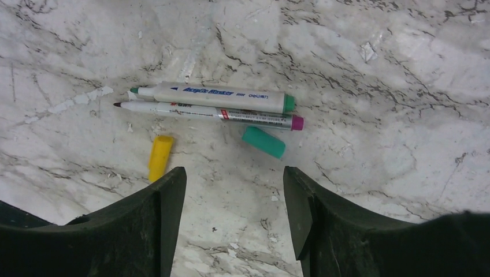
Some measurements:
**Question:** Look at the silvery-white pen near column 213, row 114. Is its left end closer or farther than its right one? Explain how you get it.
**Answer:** Ends: left column 114, row 103; right column 303, row 123
Axis, right to left (right, down, forward): x=-0.99, y=-0.12, z=0.13
Result: Farther

